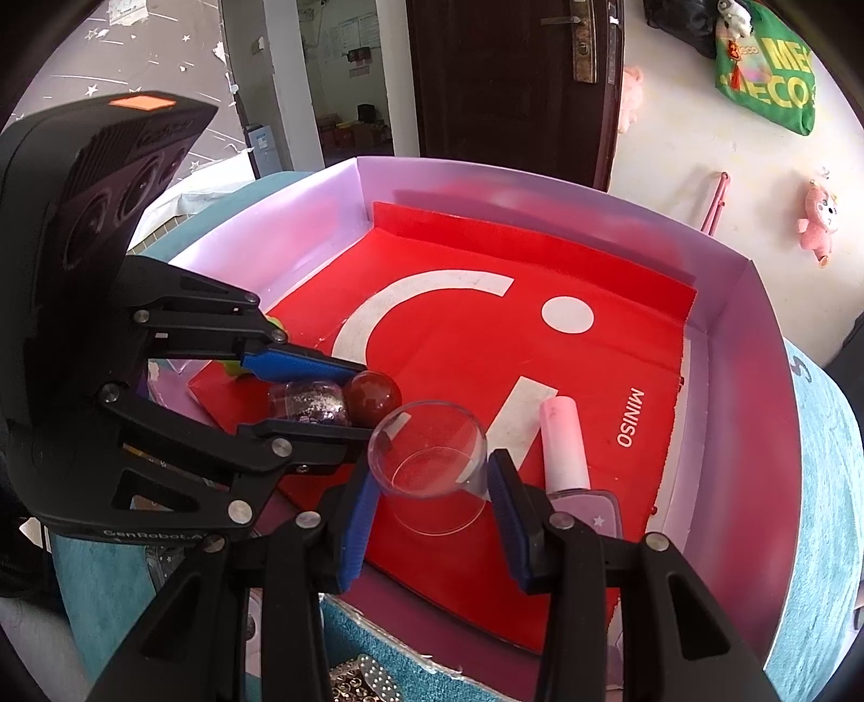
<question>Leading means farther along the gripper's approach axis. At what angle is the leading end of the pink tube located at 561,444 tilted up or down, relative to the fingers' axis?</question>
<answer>36° up</answer>
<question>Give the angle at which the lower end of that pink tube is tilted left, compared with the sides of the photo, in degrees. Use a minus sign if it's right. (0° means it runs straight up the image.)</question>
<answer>-7</answer>
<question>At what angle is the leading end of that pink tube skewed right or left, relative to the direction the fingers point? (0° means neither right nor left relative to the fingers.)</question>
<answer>6° right</answer>
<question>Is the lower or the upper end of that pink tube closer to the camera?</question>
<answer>lower</answer>
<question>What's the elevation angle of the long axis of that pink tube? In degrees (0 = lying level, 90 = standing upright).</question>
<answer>1°</answer>
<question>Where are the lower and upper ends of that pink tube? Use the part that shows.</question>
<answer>567,492 and 554,396</answer>
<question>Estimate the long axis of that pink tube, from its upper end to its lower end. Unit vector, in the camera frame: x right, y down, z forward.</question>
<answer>x=-0.08, y=0.73, z=-0.68</answer>
